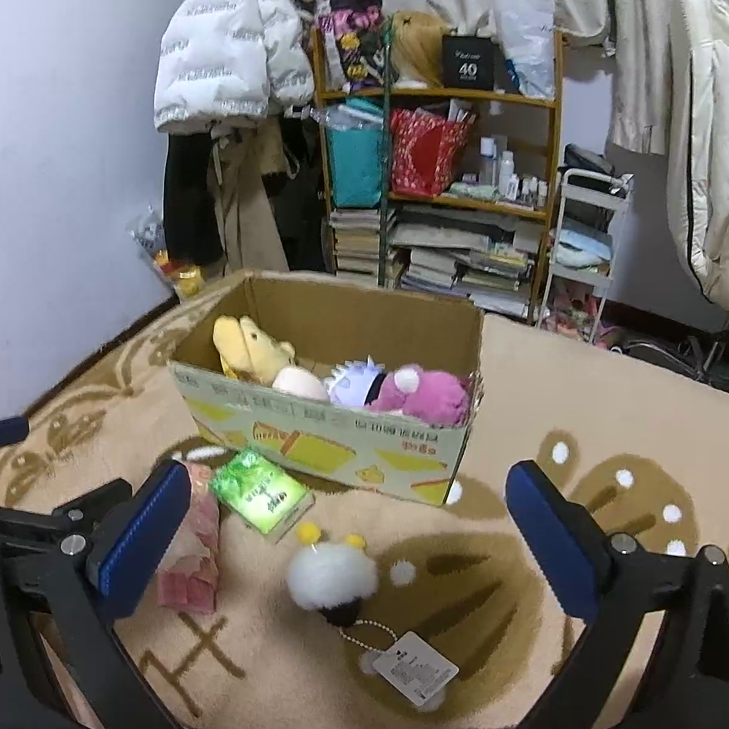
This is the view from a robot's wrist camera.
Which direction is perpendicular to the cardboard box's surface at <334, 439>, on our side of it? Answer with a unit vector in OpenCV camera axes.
(-0.28, 0.67, -0.69)

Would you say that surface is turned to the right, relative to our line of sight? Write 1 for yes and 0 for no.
0

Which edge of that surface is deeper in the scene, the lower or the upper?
Lower.

